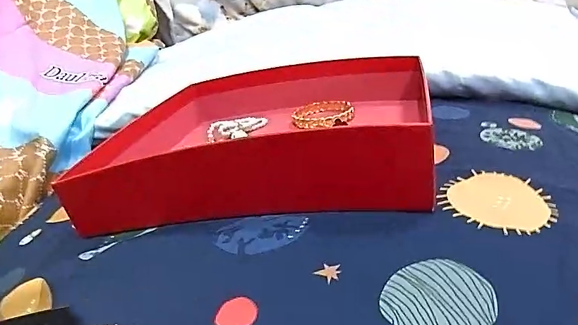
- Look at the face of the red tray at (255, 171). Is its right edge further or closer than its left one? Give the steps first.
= Normal (right, down, forward): x=-0.22, y=0.43, z=-0.88
Result: closer
